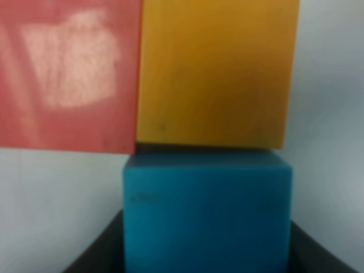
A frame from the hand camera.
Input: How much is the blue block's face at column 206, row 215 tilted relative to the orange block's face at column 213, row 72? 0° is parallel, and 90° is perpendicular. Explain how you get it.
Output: Normal (right, down, forward): x=0.05, y=0.17, z=-0.98
Other normal: x=0.12, y=0.10, z=-0.99
Result: 6 deg
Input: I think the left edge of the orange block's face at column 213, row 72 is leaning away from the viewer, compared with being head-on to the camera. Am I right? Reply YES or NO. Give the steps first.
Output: Normal (right, down, forward): x=0.12, y=0.10, z=-0.99
Result: NO
